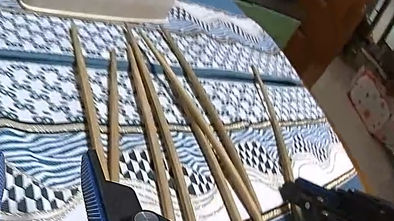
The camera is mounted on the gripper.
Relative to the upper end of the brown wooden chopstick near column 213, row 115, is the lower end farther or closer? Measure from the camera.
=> Closer
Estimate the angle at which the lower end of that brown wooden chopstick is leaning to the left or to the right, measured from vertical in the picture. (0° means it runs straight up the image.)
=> Right by 28°
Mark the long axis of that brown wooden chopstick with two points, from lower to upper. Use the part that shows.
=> column 256, row 206 and column 160, row 27
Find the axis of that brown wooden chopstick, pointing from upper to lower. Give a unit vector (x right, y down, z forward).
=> [0.44, 0.78, -0.44]
